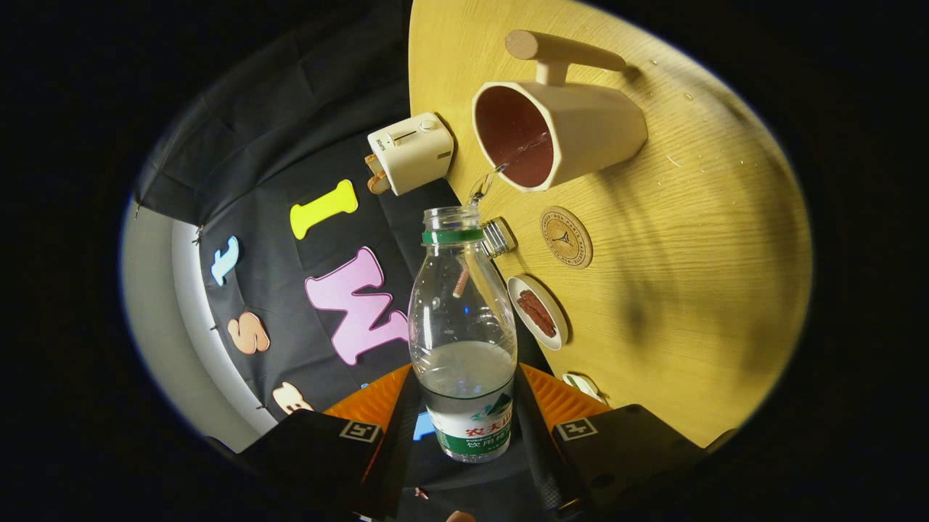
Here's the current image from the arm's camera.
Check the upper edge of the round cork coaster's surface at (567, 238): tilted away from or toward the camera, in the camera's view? toward
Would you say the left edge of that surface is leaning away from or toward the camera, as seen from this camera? away
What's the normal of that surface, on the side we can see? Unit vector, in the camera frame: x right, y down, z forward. (-0.89, 0.43, -0.16)
